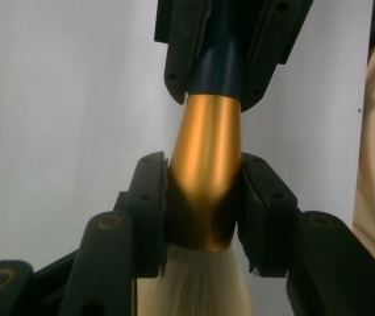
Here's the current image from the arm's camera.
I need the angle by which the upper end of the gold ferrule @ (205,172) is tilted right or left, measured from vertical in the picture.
Right by 6 degrees.

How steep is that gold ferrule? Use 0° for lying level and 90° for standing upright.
3 degrees.

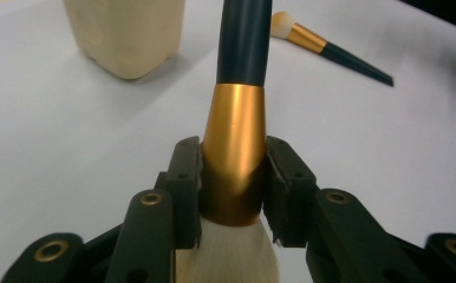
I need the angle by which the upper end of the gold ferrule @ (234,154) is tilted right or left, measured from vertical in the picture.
Right by 3 degrees.

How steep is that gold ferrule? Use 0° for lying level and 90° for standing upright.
36 degrees.

